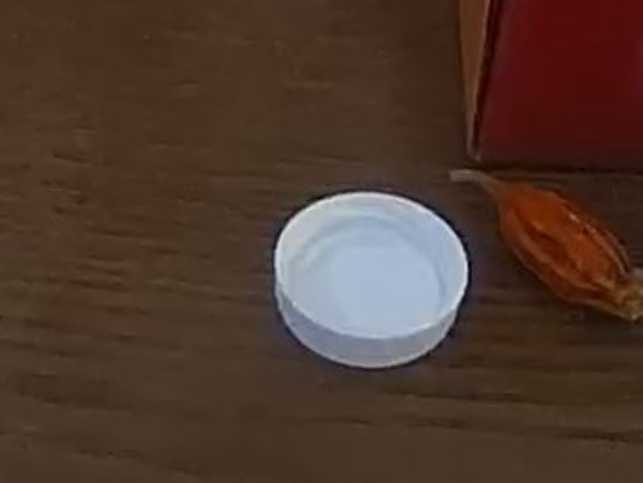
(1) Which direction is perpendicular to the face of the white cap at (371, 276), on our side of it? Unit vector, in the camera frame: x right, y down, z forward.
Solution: x=0.09, y=-0.61, z=-0.79
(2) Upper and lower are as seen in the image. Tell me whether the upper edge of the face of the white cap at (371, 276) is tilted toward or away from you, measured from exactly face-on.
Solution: away
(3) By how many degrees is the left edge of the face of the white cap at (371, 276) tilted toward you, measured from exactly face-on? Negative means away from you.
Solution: 8
